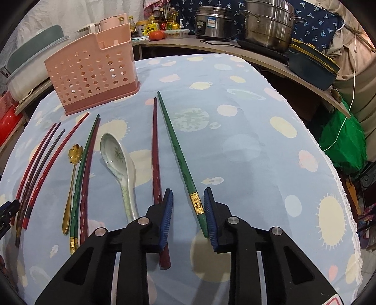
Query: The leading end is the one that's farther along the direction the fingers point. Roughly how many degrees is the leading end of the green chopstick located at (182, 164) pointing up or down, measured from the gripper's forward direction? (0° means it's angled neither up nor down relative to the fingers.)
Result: 37° up.
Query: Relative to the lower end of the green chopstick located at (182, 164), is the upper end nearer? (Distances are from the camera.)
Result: Nope.
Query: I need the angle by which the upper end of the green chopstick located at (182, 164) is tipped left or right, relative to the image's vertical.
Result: 19° left.
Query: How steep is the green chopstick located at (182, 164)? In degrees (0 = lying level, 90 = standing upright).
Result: 1°.
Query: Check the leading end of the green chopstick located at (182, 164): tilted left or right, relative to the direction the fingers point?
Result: Left.
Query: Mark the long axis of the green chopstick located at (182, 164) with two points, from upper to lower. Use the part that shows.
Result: (157, 91) and (209, 237)
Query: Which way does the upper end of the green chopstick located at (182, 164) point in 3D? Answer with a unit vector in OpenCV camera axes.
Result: [-0.30, -0.73, 0.61]
